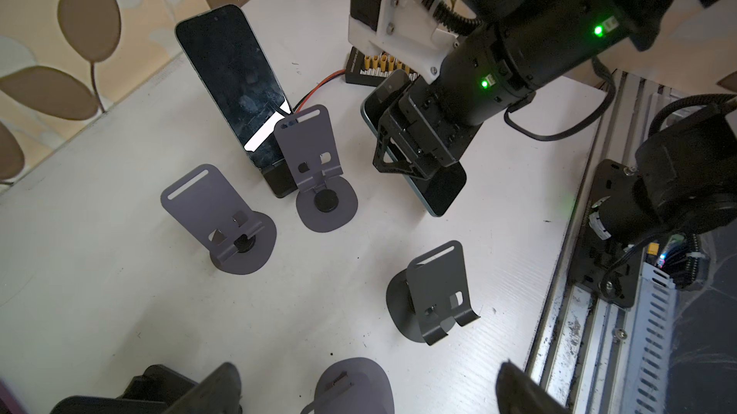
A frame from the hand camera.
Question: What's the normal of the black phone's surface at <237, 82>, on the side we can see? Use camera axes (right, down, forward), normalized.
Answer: (0.42, 0.16, -0.89)

